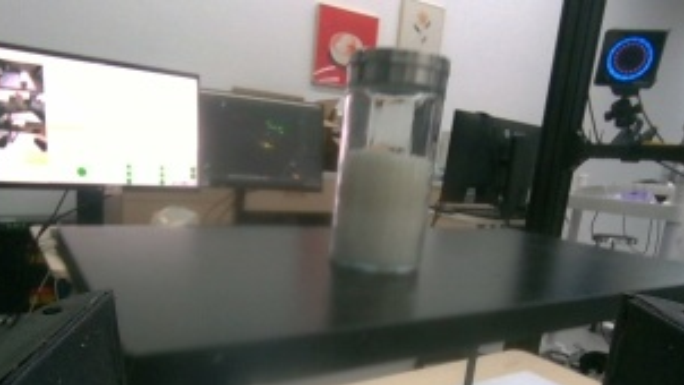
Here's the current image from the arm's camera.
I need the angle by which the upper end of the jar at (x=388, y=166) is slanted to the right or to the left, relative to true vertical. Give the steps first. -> Ends: upper (x=404, y=50); lower (x=372, y=271)
Axis, lower to upper (right, down, forward): [0.12, -0.99, -0.02]
Up: [0.09, -1.00, -0.04]
Result: 2° to the right
